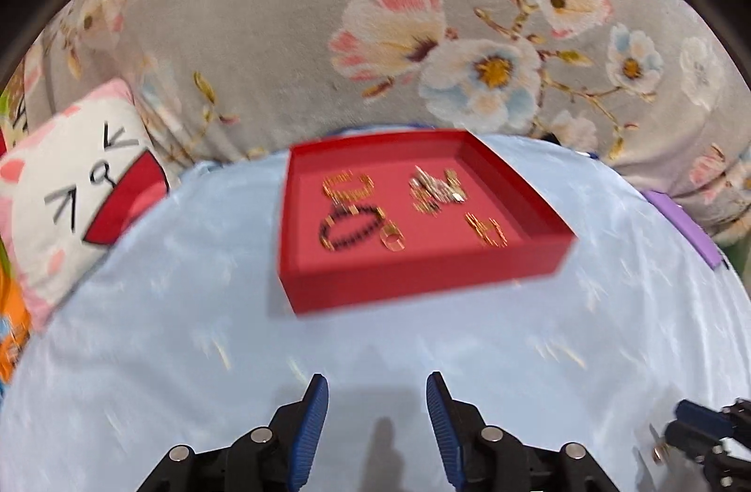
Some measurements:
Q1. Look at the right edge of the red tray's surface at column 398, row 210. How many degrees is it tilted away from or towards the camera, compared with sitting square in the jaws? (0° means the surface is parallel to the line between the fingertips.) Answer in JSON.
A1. {"direction": "towards", "degrees": 2}

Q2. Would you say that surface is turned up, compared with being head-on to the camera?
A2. yes

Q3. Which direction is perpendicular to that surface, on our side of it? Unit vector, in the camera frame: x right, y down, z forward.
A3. [-0.03, -0.73, -0.68]

